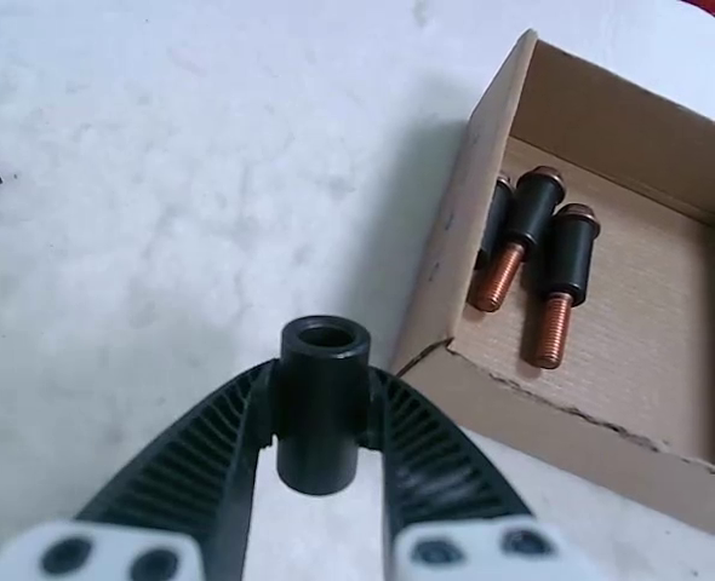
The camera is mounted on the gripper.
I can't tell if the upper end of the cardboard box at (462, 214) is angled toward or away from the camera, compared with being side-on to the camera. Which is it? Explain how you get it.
Ends: upper (520, 27); lower (412, 378)
Axis, lower to upper (right, down, forward): x=0.32, y=-0.82, z=0.47
Result: away from the camera

